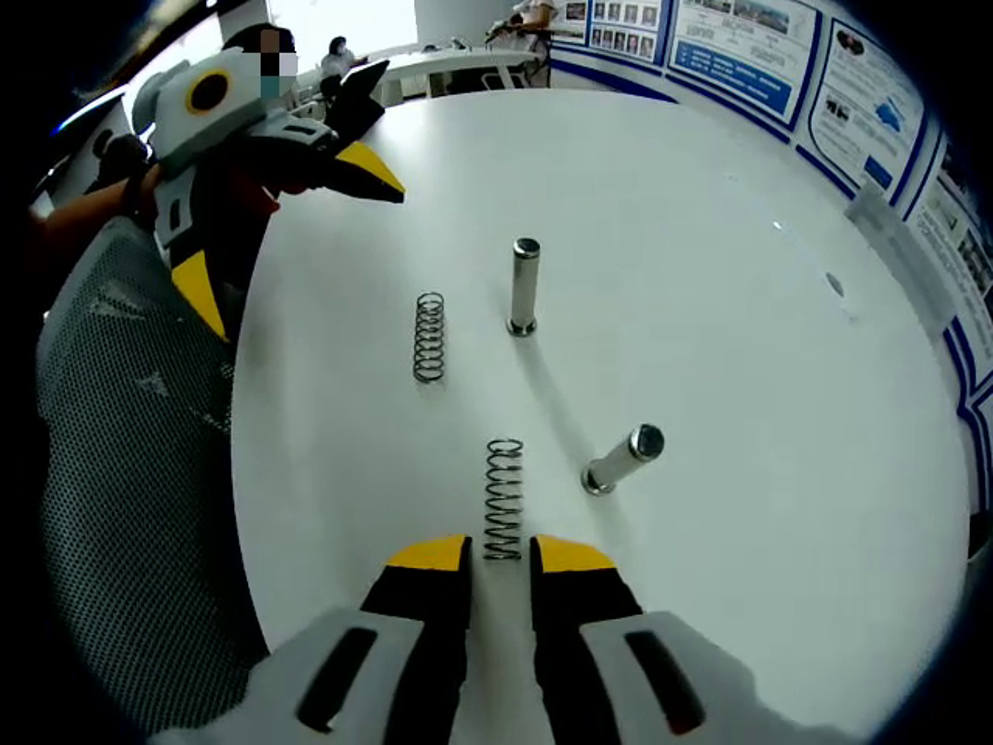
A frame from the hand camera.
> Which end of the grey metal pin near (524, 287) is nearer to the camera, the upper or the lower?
The upper end
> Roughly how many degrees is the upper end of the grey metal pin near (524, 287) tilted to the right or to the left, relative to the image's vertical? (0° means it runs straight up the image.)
To the right by 4 degrees
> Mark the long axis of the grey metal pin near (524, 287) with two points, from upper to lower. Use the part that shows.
(528, 238) and (521, 336)
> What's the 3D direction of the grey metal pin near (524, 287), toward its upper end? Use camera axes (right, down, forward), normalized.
[-0.02, -0.47, -0.88]
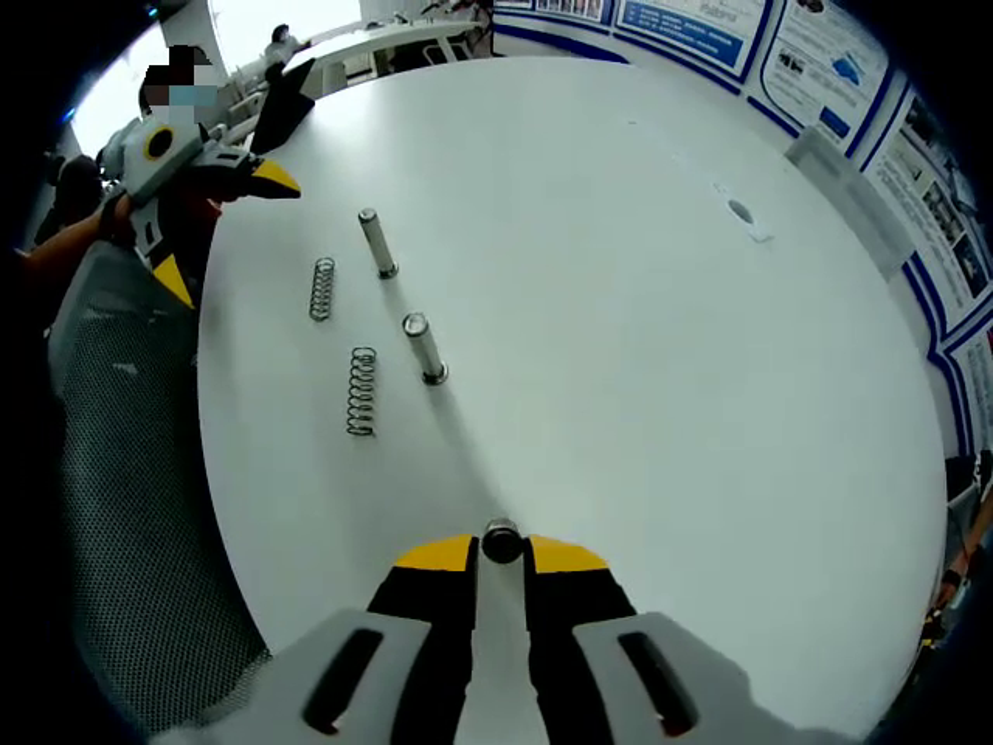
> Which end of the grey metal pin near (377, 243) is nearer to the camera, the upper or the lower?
The upper end
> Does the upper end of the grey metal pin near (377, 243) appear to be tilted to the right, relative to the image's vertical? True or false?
False
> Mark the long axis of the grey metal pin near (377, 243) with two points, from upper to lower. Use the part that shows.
(364, 208) and (390, 277)
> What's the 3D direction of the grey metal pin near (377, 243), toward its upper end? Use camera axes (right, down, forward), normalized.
[0.02, -0.37, -0.93]
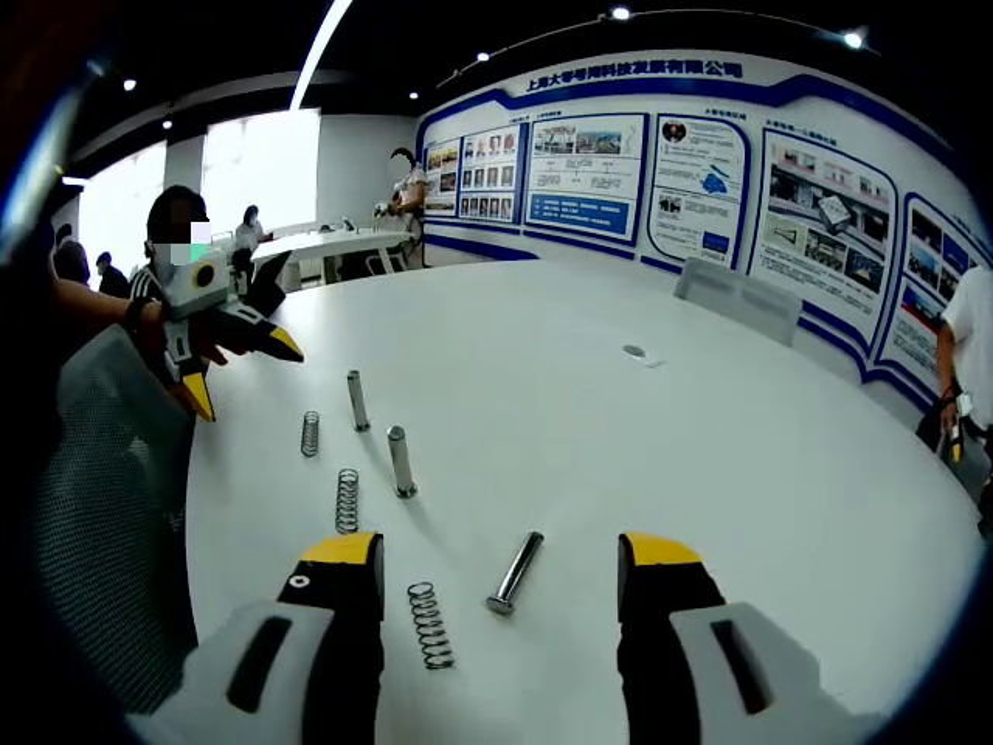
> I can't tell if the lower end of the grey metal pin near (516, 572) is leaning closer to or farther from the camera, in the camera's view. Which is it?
Closer to the camera
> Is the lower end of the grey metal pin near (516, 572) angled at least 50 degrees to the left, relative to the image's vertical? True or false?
False
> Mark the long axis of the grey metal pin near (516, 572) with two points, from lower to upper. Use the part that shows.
(495, 612) and (537, 532)
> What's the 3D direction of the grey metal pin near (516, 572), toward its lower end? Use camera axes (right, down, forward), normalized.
[-0.42, 0.32, -0.85]
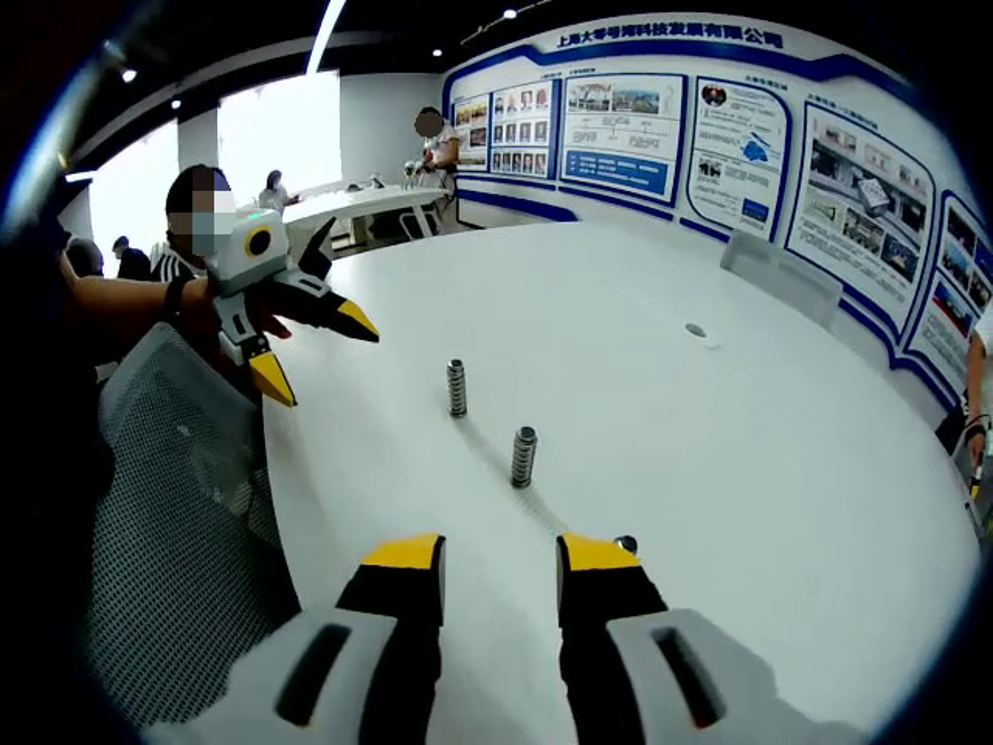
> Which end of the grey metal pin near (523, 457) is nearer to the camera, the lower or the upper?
The upper end
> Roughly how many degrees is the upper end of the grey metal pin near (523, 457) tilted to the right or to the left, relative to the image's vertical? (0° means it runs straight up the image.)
To the right by 8 degrees
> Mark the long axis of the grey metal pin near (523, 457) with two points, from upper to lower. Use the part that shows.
(527, 427) and (519, 488)
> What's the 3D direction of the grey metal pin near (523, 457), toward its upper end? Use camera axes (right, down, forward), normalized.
[0.03, -0.80, -0.60]
